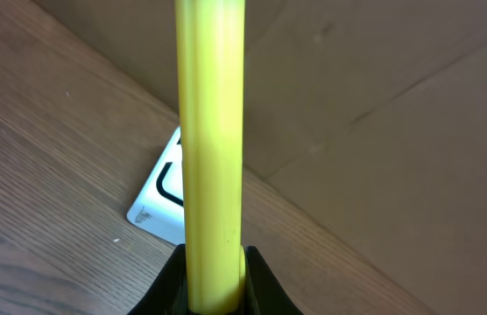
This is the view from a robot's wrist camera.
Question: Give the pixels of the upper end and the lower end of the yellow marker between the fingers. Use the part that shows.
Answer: (209, 0) and (216, 314)

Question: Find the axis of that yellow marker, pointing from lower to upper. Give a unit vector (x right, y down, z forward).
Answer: x=0.00, y=-0.98, z=-0.19

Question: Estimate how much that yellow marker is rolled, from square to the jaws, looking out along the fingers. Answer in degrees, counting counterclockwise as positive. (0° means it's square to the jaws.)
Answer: 1

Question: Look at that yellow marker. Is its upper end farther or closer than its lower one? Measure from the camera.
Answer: Closer

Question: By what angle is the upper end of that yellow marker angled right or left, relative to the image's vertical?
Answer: Left by 1 degree

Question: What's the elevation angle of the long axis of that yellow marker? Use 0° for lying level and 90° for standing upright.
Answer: 33 degrees

